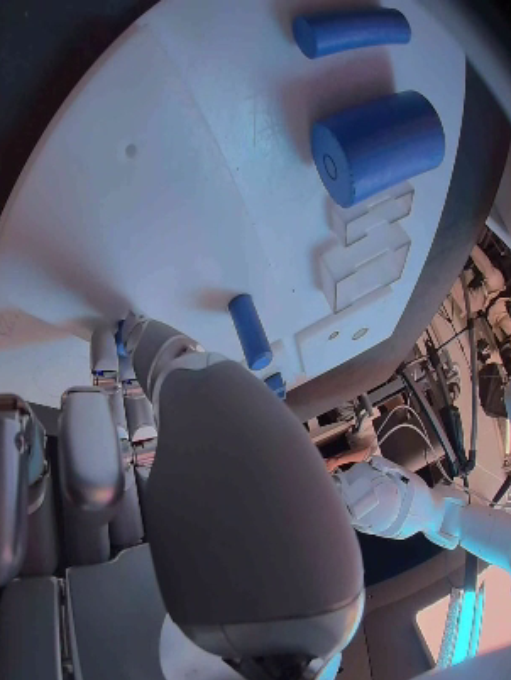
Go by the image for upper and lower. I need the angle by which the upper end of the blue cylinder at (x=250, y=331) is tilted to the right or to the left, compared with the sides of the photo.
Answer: to the left by 20 degrees
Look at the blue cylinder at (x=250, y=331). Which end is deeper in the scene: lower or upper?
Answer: the upper end
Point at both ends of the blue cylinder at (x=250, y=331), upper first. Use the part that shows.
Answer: (x=237, y=296) and (x=263, y=367)
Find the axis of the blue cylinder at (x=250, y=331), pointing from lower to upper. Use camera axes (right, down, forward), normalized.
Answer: [-0.36, -0.79, 0.50]
